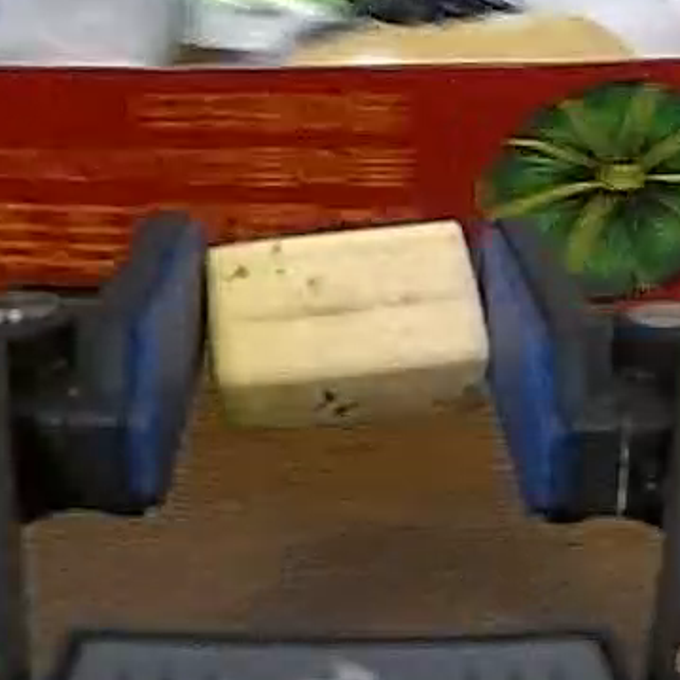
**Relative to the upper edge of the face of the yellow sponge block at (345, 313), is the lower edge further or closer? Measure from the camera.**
closer

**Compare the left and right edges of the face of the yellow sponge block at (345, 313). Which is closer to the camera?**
right

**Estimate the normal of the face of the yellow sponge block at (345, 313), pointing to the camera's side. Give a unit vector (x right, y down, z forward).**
x=-0.16, y=-0.59, z=-0.79

